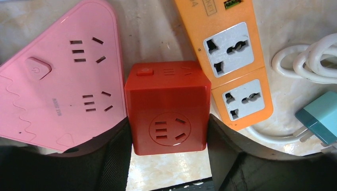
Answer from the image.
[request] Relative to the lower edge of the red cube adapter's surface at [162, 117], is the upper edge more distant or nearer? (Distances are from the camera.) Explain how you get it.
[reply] Normal (right, down, forward): (0.05, 0.43, -0.90)
Result: nearer
